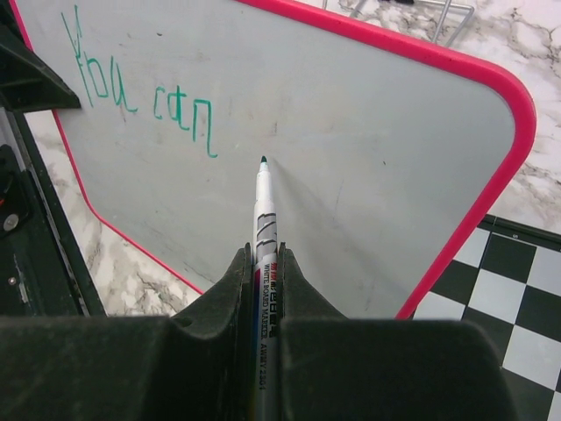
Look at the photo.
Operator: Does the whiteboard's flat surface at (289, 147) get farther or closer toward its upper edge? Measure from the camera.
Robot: closer
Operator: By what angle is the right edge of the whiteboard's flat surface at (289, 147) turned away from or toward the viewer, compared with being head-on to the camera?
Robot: toward by 35 deg
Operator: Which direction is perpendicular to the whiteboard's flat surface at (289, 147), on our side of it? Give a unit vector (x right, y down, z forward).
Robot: x=-0.55, y=0.51, z=-0.66
